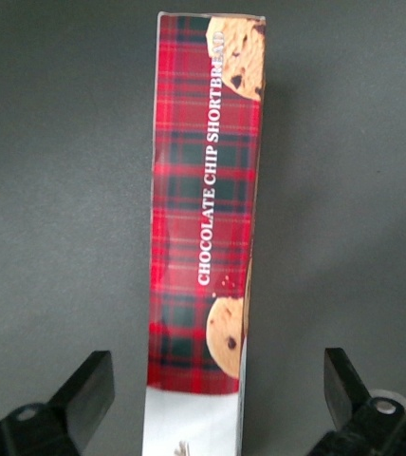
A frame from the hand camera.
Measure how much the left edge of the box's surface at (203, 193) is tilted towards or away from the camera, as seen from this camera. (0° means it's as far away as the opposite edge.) 5 degrees away from the camera
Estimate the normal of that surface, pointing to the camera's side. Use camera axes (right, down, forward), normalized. [-0.09, 0.05, -1.00]
